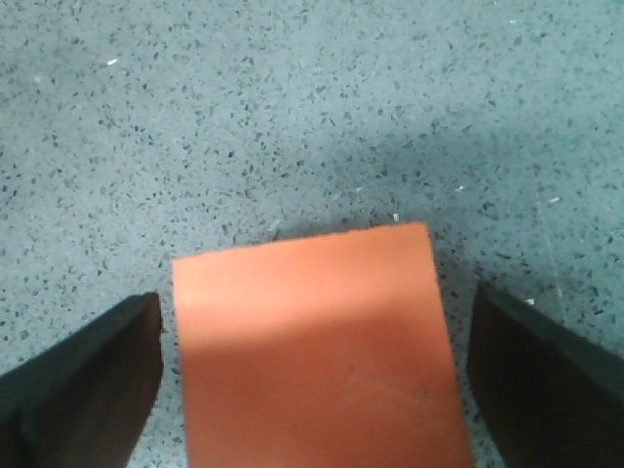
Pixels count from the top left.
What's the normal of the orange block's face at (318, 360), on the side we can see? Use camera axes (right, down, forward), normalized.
[-0.05, -0.22, -0.97]
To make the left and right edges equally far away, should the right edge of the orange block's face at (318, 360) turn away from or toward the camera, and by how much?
turn it 2 deg away from the camera
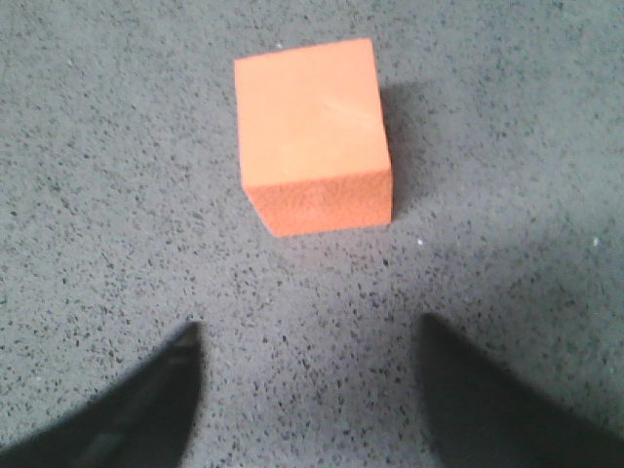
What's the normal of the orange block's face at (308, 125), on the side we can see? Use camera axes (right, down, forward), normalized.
[-0.13, -0.34, -0.93]
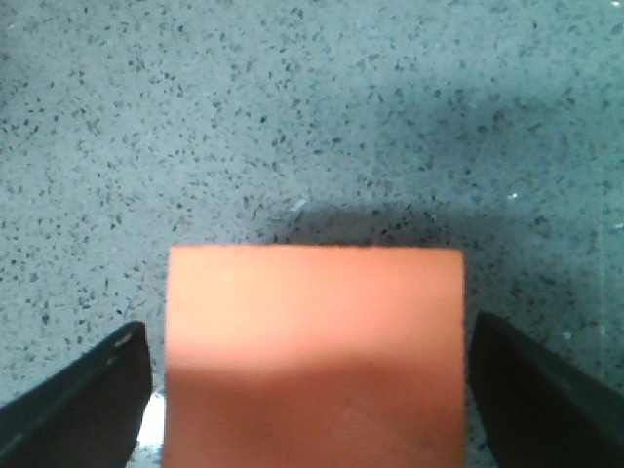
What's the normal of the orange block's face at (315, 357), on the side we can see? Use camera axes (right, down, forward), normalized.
[-0.09, -0.12, -0.99]
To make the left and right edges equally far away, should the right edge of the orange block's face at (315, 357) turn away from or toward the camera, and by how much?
turn it 5 deg away from the camera
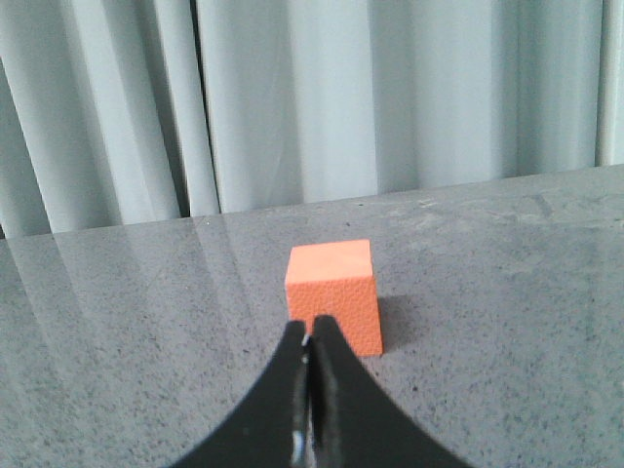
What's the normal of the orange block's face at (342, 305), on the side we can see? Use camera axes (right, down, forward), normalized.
[-0.06, 0.38, -0.92]
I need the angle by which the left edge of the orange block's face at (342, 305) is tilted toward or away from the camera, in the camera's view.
0 deg
